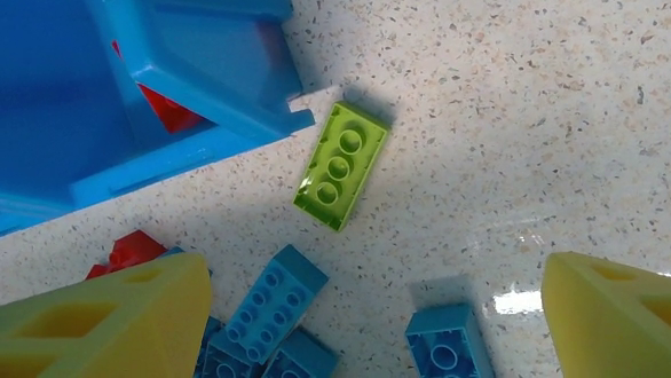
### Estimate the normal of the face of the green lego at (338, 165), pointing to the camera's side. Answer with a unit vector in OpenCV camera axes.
x=-0.42, y=0.28, z=-0.86

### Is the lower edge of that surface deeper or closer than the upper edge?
deeper

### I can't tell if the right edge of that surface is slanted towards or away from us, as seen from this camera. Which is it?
towards us

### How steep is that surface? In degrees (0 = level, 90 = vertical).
1 degree

